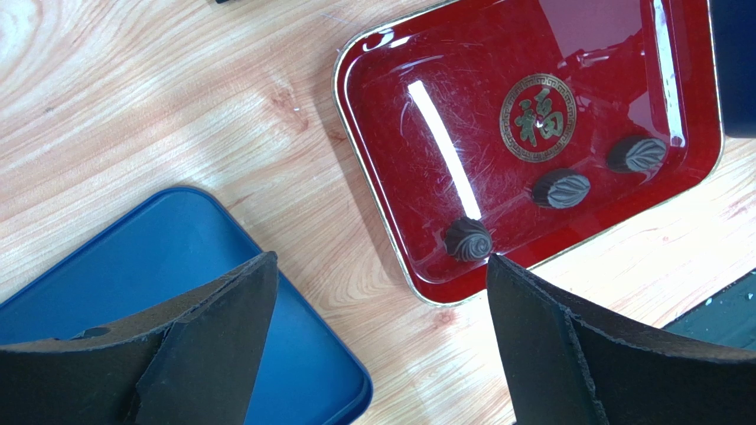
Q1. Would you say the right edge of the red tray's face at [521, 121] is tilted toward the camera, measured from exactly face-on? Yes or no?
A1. no

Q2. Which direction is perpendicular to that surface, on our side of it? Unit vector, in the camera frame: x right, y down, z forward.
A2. [0.20, 0.21, -0.96]

